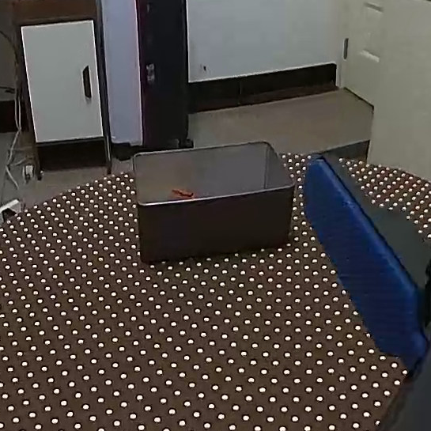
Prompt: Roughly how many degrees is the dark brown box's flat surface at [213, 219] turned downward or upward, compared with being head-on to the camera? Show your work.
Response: Normal (right, down, forward): [0.19, 0.57, -0.80]
Result: 36 deg down.

